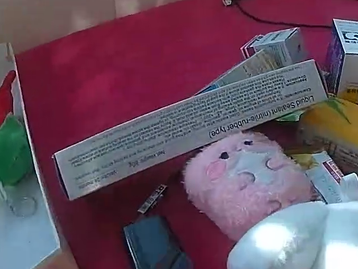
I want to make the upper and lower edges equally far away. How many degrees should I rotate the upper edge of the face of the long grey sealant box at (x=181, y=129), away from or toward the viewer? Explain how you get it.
Normal (right, down, forward): x=0.01, y=-0.11, z=-0.99
Result: Turn it toward the viewer by 7°

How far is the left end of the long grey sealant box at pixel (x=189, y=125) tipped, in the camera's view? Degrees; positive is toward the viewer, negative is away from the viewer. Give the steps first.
Ends: left (x=61, y=180); right (x=321, y=77)
Axis, right to left (right, down, forward): x=-0.93, y=0.36, z=-0.05
Result: 5

